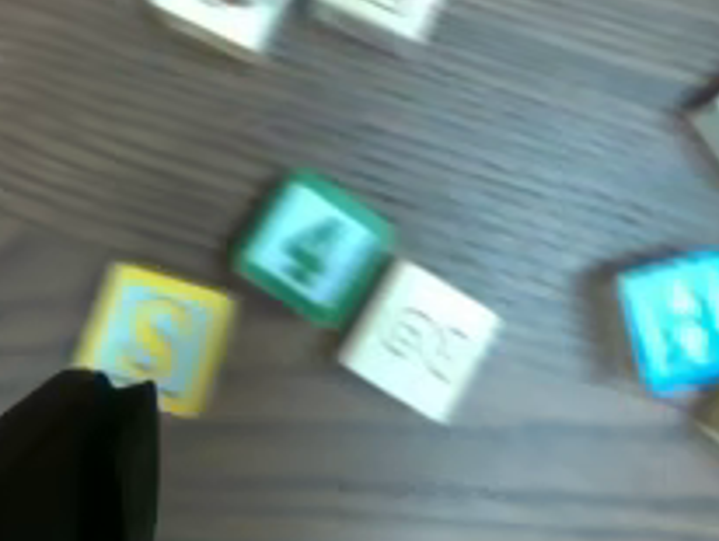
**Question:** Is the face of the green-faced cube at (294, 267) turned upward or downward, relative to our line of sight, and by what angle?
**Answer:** 0°

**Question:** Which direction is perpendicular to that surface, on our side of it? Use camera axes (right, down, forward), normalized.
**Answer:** [0.04, 0.01, -1.00]

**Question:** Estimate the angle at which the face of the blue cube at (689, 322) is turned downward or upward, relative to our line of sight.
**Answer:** Down by 4°

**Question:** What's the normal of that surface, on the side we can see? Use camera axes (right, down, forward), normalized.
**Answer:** [0.03, 0.02, -1.00]

